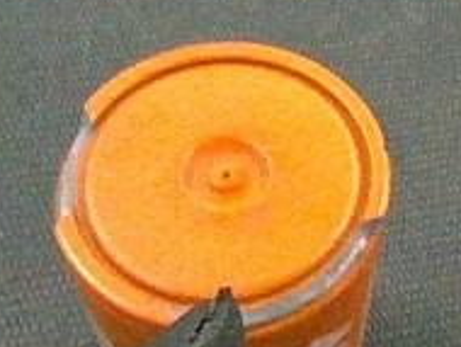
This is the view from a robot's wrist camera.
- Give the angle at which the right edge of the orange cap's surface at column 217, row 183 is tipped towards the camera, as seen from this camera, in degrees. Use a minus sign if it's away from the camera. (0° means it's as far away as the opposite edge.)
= 6
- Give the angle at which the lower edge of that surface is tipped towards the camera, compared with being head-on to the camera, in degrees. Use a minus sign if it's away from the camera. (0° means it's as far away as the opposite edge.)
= 32
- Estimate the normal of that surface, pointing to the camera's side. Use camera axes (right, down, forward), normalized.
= x=-0.07, y=-0.54, z=-0.84
